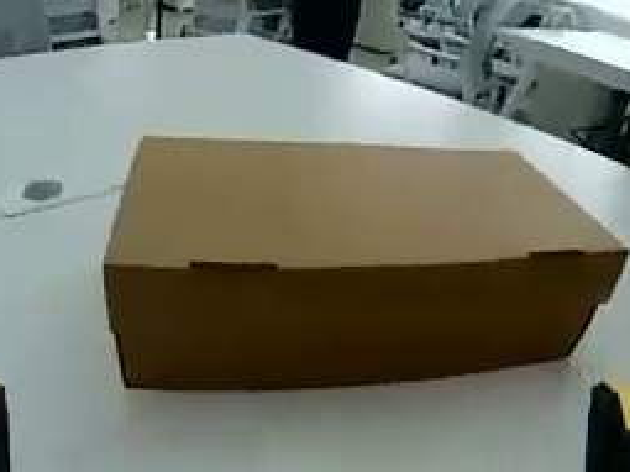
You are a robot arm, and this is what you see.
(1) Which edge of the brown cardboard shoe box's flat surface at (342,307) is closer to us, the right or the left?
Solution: left
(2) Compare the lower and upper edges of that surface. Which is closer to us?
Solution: upper
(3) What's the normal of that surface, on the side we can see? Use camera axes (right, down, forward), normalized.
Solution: x=0.17, y=0.58, z=-0.80
